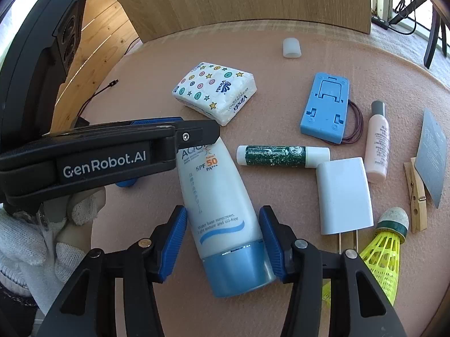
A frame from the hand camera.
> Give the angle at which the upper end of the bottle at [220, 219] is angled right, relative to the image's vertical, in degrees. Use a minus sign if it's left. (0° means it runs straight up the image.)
-18
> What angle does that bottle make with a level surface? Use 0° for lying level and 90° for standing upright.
8 deg.
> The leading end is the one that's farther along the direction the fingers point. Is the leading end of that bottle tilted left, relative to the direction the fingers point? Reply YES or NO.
YES
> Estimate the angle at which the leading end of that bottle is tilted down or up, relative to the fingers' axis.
38 deg up.
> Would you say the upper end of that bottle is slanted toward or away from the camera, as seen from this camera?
Away.
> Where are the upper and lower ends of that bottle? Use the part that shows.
[197, 144] and [245, 292]
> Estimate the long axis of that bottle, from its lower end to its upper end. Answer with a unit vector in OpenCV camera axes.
[-0.30, -0.77, 0.56]
